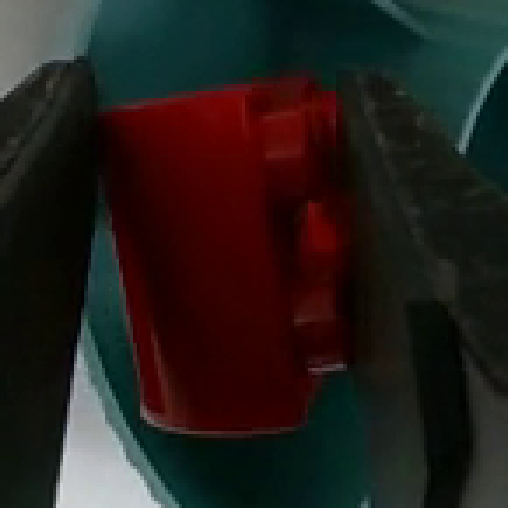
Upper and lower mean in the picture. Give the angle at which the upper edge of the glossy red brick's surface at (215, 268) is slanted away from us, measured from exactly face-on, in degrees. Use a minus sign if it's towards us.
-13
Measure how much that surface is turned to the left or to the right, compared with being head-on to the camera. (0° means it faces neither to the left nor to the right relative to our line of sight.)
Left by 18°
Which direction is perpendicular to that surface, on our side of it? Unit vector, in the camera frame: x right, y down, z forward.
(-0.27, 0.21, -0.94)
